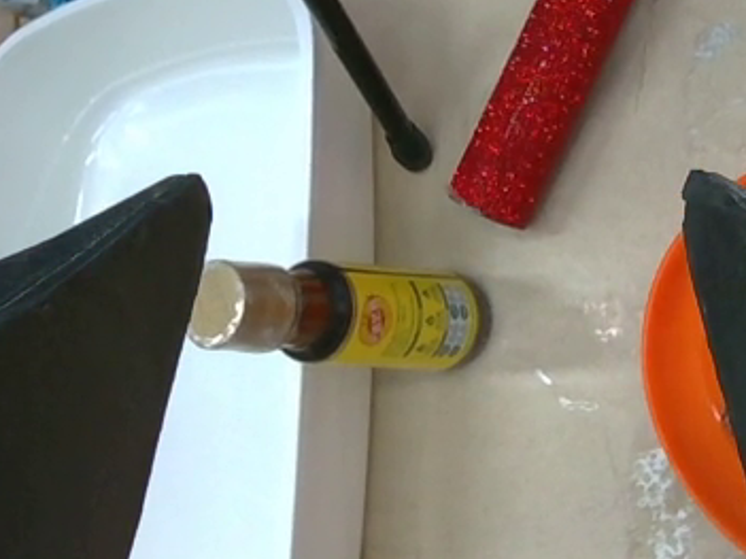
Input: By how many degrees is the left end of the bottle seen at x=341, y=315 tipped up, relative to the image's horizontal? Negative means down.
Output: 5
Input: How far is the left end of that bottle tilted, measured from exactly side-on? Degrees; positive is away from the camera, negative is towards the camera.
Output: -50
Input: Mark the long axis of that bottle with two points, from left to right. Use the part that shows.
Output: x=193, y=302 and x=485, y=328
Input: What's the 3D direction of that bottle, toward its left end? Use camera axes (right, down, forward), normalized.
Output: (-0.63, -0.10, -0.77)
